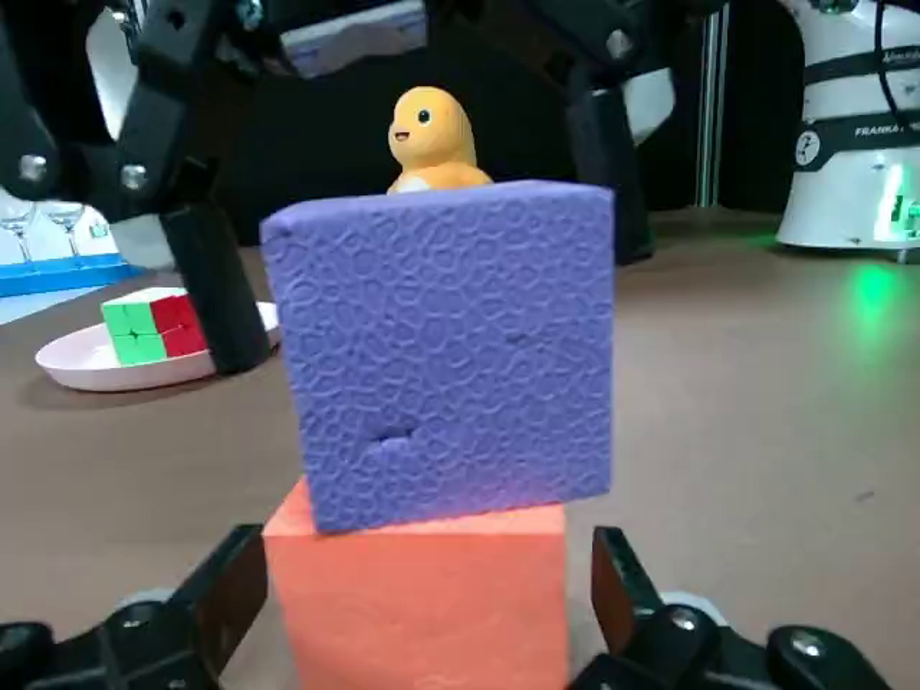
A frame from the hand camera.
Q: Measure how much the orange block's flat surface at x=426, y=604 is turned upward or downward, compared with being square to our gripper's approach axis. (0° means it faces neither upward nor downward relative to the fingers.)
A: down by 10°
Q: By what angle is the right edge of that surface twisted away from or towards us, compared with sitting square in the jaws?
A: away by 1°
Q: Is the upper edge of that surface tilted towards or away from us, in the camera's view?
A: towards
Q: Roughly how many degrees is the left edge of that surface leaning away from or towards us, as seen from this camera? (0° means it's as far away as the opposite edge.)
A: away by 5°
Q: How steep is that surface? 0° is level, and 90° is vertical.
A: 89°
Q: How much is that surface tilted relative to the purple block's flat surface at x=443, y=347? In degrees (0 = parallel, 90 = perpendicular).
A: 9°
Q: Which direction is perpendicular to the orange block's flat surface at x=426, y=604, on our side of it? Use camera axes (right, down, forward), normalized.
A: [-0.01, 0.28, -0.96]
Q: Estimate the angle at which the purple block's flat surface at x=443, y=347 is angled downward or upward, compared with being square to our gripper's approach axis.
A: down by 12°
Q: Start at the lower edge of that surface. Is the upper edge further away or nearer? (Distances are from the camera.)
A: nearer
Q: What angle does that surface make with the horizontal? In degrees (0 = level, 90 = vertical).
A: 89°
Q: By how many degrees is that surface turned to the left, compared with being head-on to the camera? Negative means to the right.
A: -7
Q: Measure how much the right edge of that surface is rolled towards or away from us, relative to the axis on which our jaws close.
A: away by 9°
